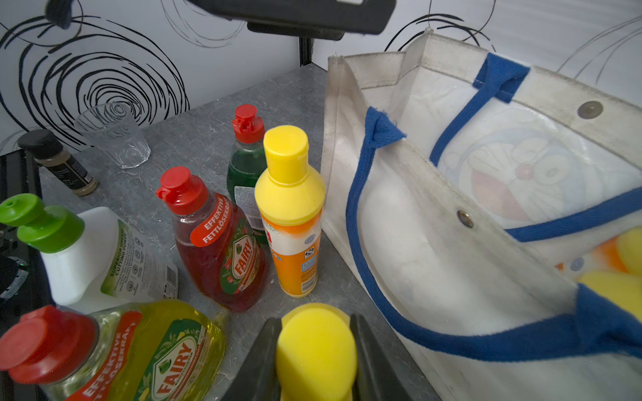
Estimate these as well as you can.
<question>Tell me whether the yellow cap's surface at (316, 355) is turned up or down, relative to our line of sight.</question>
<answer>up</answer>
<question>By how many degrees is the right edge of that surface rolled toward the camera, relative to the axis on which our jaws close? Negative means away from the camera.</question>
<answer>-1</answer>
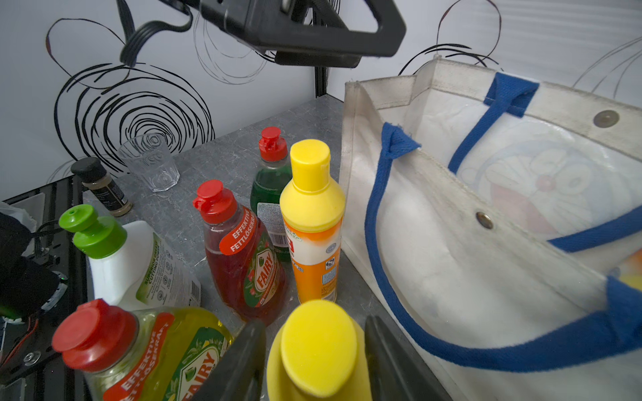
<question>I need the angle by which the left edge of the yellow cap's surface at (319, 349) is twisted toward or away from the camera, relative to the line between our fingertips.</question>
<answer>3° away from the camera</answer>
